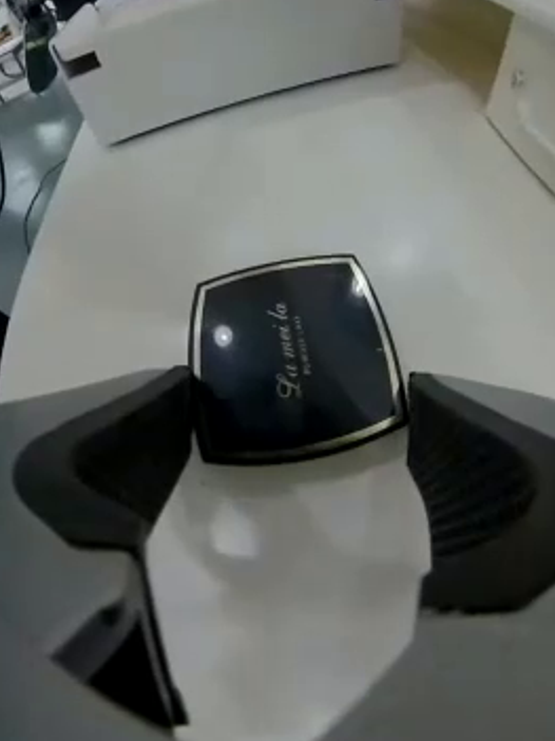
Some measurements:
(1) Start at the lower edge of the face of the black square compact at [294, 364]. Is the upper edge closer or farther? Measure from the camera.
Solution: Farther.
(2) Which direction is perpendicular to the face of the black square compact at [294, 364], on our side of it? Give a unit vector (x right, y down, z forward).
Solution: (-0.13, -0.21, -0.97)
